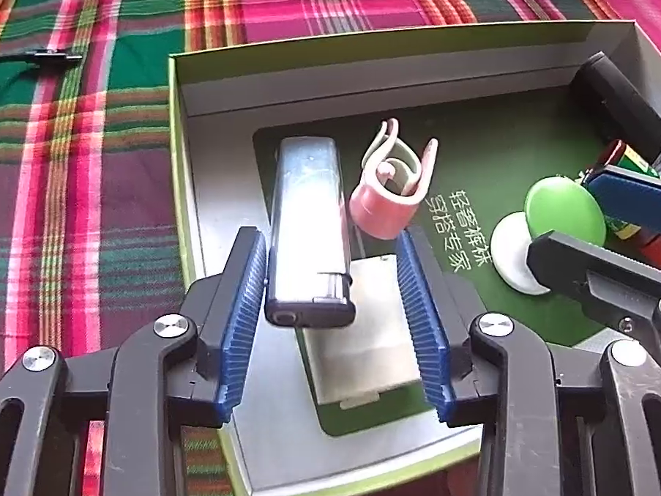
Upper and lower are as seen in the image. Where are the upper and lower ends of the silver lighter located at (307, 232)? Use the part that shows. (309, 137) and (307, 328)
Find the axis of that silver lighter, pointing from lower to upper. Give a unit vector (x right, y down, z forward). [-0.03, -0.75, 0.66]
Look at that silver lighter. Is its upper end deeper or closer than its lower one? deeper
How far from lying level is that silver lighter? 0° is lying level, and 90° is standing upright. 19°
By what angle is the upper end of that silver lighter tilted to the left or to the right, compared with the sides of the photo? right by 1°
